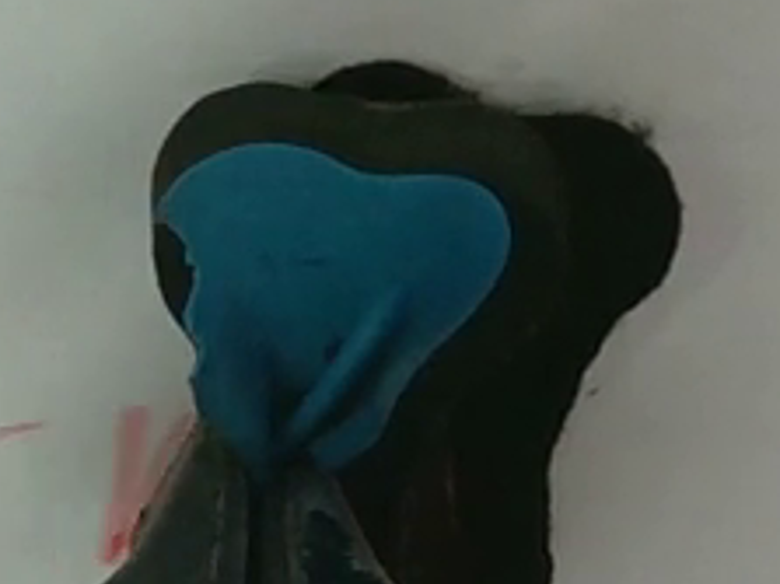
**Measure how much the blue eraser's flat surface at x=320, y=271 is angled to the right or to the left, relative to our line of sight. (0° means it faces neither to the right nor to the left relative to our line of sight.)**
left by 2 degrees

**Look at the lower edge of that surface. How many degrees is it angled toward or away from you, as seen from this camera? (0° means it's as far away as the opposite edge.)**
away by 21 degrees

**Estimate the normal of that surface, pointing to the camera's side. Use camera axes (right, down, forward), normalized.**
x=0.01, y=0.37, z=-0.93

